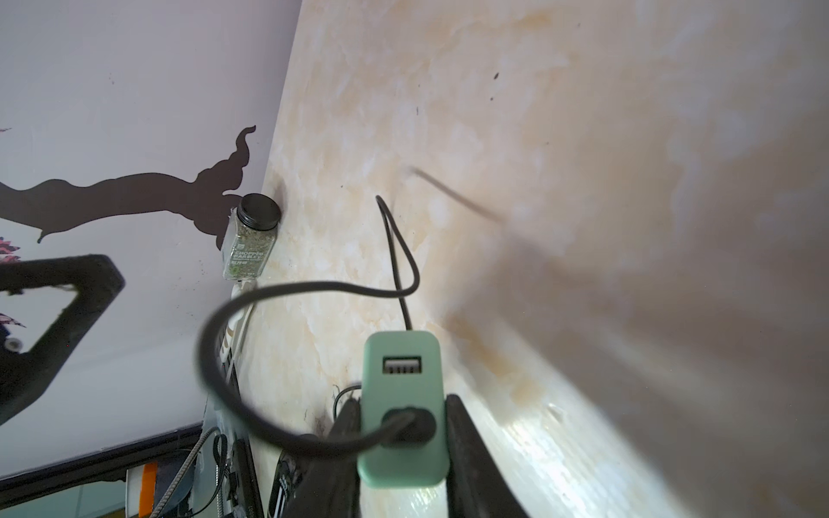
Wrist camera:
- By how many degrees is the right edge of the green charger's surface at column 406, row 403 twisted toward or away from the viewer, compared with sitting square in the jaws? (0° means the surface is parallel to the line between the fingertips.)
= toward by 1°
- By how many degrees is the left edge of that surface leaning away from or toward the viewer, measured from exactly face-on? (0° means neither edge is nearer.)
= 0°
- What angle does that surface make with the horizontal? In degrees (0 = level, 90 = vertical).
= 53°
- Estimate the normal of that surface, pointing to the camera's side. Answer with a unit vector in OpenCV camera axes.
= [0.02, -0.53, -0.85]
